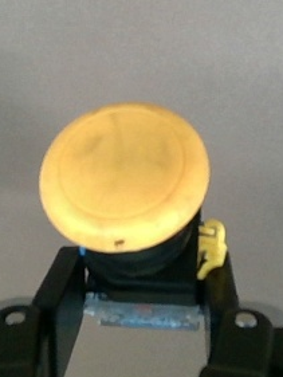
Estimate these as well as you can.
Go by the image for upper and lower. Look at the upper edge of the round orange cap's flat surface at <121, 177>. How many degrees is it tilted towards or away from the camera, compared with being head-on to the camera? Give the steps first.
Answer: Normal (right, down, forward): [-0.01, -0.26, -0.96]
Result: 17 degrees away from the camera
